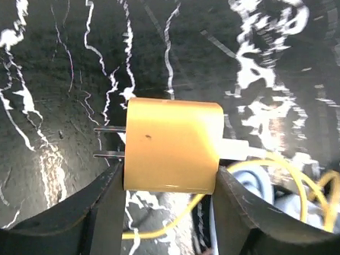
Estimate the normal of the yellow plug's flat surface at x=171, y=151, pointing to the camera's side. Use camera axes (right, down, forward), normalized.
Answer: x=0.07, y=0.23, z=-0.97
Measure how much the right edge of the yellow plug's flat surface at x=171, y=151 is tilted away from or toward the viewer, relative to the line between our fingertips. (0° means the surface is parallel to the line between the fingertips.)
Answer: away by 5°
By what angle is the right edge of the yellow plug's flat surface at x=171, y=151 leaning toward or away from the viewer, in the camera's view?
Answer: away by 4°
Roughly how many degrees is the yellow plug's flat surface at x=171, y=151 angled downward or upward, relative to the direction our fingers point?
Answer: up by 35°
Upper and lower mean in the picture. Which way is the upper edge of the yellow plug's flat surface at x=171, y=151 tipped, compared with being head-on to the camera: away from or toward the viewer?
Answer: toward
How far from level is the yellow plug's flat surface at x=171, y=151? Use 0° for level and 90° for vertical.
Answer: 9°
